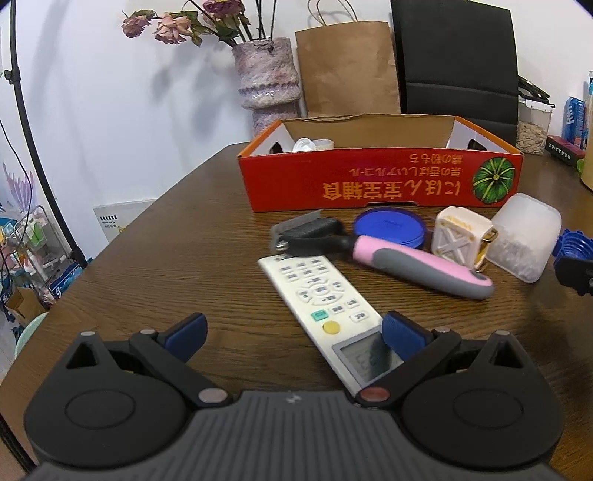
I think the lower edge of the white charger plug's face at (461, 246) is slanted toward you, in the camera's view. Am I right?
no

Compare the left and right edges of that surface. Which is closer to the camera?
the right edge

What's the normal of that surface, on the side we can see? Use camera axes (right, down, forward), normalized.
[-0.82, 0.37, -0.44]

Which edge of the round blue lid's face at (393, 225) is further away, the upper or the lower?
the upper edge

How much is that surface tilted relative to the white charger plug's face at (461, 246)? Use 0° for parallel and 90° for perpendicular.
86°

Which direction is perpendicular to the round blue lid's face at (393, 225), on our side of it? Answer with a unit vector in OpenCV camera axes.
[-0.14, -0.80, -0.58]

